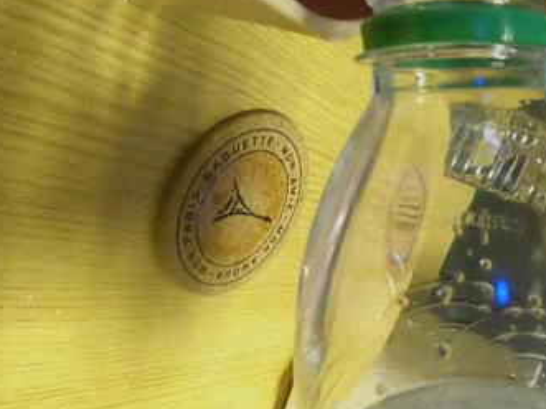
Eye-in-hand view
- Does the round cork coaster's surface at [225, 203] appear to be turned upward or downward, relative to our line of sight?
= down
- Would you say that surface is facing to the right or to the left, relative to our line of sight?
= right
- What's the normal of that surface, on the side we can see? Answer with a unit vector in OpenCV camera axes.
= [0.74, 0.28, -0.61]
